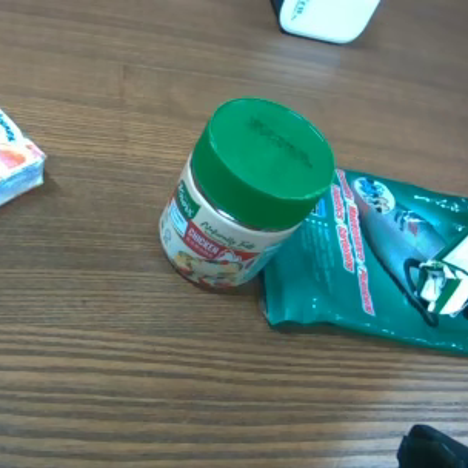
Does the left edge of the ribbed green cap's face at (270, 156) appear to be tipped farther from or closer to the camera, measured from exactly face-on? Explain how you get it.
Normal (right, down, forward): (0.38, -0.54, -0.75)
Result: Closer.
